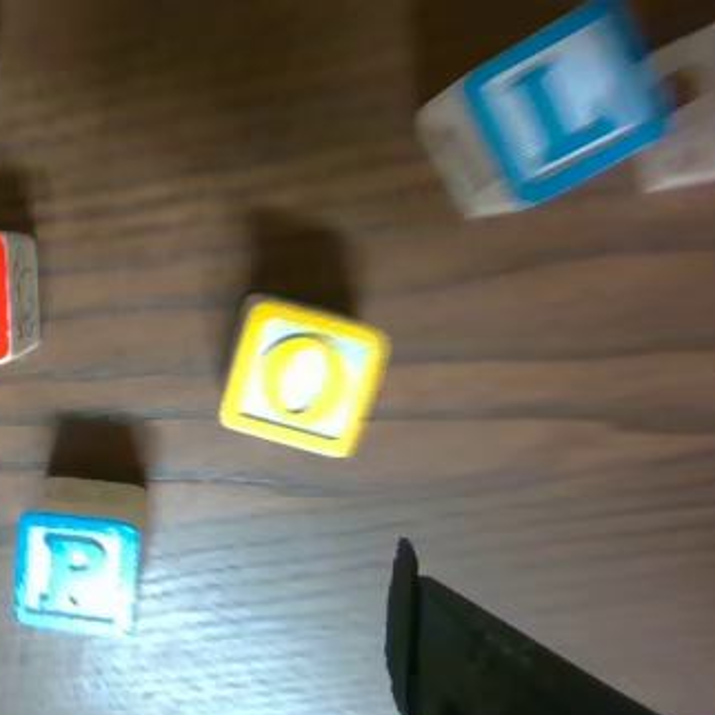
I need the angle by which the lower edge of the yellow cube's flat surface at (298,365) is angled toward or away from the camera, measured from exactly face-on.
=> 4° away
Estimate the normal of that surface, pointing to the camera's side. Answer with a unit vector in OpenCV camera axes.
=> (0.19, 0.06, -0.98)
